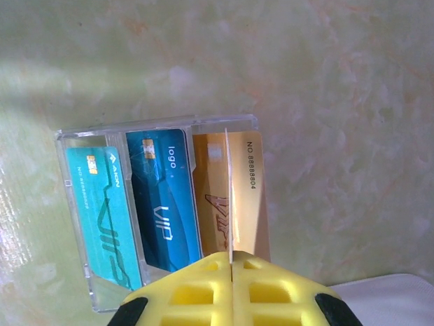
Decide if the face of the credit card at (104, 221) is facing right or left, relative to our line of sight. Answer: left
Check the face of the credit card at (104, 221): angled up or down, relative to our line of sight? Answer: down
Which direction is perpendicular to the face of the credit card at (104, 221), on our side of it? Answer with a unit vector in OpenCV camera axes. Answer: (-0.57, 0.22, -0.79)
